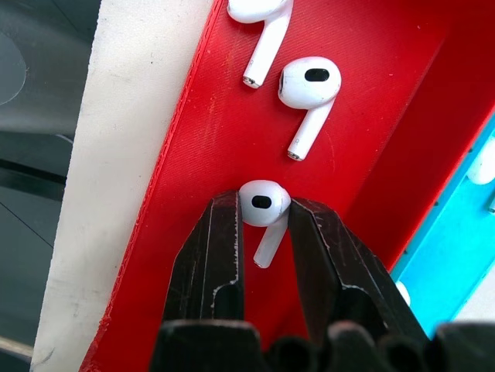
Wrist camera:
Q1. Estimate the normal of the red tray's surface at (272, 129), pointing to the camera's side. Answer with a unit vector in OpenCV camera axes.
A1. (0.12, 0.33, -0.94)

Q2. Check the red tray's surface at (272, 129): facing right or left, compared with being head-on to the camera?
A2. Right

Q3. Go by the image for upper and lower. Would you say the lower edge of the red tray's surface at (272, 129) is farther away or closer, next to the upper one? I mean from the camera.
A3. Farther away

